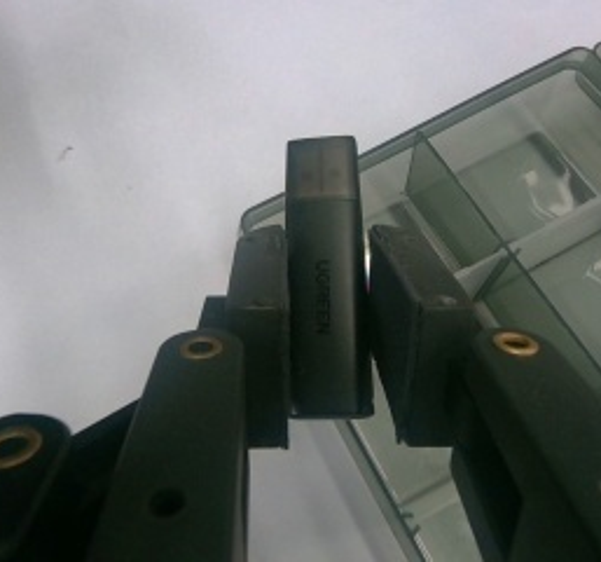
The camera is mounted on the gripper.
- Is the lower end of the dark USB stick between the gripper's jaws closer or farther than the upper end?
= Closer
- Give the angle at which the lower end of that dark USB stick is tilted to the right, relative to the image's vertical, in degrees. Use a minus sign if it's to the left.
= 2
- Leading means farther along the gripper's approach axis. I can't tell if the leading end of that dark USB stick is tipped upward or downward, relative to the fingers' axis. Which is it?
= Up
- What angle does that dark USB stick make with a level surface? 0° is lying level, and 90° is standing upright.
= 7 deg
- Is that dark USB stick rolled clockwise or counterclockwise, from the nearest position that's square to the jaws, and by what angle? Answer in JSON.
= {"direction": "CCW", "degrees": 1}
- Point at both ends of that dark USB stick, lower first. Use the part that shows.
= 331,416 and 321,138
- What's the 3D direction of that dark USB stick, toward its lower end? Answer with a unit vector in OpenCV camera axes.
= [0.02, 0.97, -0.24]
